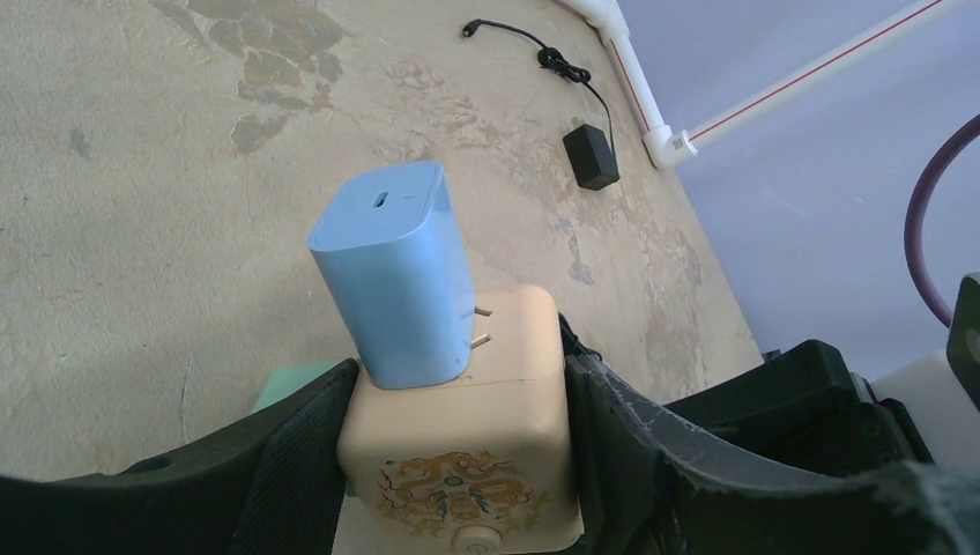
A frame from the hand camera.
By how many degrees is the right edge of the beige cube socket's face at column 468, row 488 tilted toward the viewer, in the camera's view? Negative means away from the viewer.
4
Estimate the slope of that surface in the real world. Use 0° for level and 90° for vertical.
68 degrees
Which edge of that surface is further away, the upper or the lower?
lower
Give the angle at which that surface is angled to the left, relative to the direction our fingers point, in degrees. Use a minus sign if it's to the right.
1
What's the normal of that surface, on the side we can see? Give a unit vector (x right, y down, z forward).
x=-0.01, y=0.47, z=-0.88
